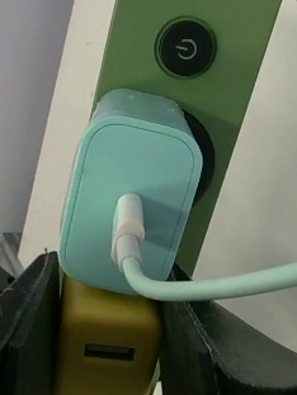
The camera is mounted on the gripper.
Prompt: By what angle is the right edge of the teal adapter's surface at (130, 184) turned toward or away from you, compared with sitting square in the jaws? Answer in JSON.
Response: {"direction": "toward", "degrees": 1}

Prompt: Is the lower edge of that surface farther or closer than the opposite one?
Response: farther

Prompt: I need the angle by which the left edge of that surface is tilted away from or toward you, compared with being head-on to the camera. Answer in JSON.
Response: {"direction": "toward", "degrees": 1}

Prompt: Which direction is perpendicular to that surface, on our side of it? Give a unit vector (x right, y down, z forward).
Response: (0.05, 0.26, -0.96)

